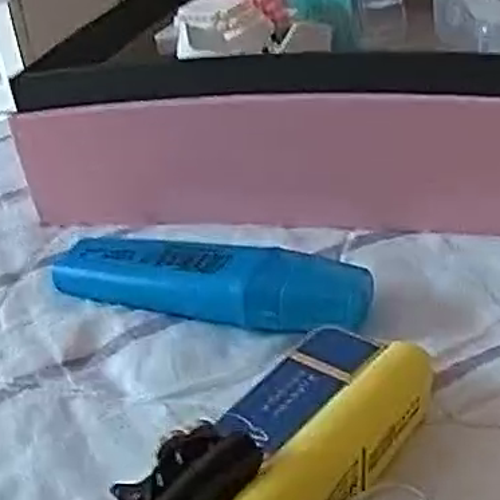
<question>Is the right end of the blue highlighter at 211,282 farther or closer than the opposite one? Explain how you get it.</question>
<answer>Ends: right 372,303; left 52,264
Axis, left to right (right, down, forward): x=0.87, y=0.10, z=-0.49
Result: Closer</answer>
